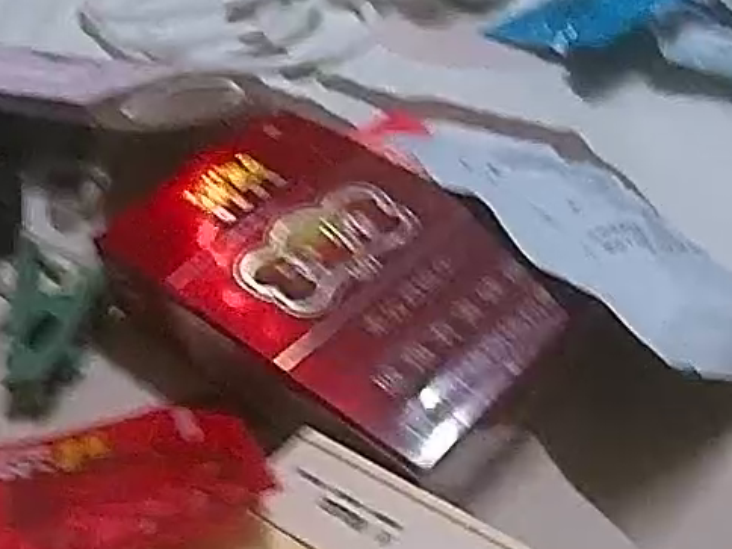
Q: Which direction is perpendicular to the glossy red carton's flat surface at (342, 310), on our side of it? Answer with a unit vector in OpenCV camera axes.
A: (-0.05, -0.69, -0.72)
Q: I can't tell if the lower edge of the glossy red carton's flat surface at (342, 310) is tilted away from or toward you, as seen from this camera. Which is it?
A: Toward.
